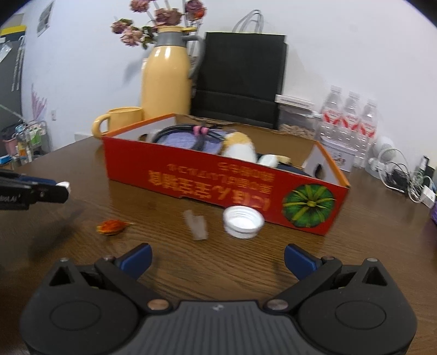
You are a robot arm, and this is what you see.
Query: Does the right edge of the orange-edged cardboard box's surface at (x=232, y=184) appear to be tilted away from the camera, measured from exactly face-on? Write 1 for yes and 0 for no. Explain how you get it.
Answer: Normal (right, down, forward): x=-0.29, y=0.43, z=-0.86
Result: 0
